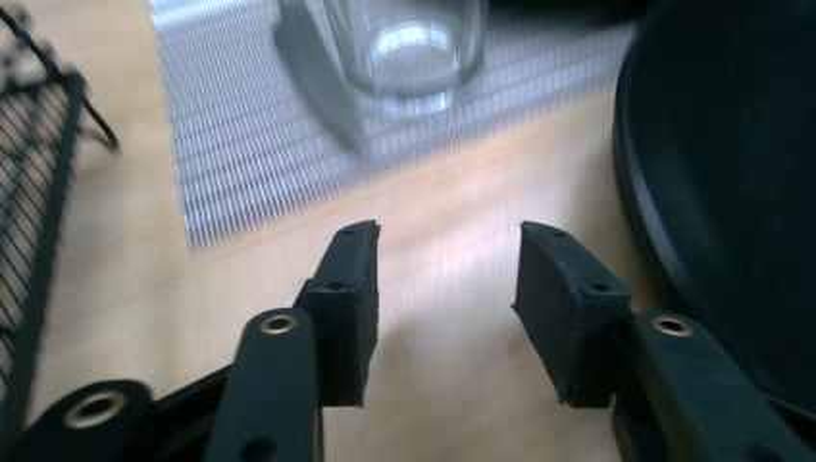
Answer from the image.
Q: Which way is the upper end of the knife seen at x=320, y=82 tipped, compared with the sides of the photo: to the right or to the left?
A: To the left
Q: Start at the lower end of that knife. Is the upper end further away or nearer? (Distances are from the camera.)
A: Further away
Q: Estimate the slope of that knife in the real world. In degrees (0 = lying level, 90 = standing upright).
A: 0 degrees
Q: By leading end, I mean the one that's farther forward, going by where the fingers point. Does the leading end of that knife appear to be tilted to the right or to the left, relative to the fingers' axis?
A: To the left
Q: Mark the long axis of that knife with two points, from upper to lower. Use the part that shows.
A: x=276, y=4 and x=359, y=150
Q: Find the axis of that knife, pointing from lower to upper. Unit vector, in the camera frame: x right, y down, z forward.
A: x=-0.43, y=-0.75, z=0.51
